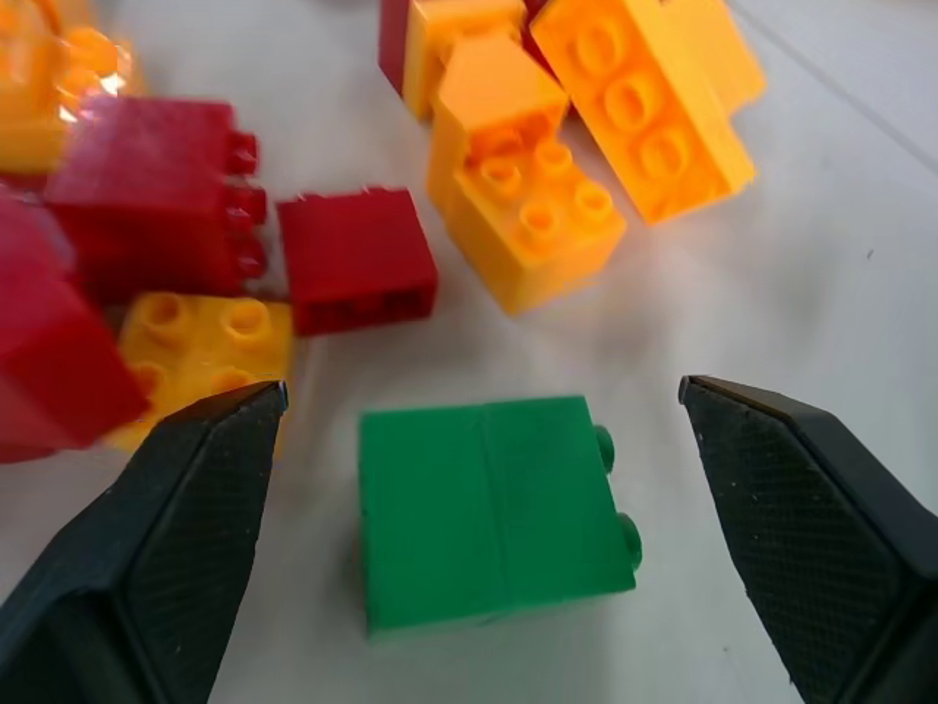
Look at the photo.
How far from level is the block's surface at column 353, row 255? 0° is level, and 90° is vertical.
3°

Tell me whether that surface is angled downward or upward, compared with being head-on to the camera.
up

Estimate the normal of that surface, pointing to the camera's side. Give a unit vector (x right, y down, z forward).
[0.19, -0.42, -0.89]

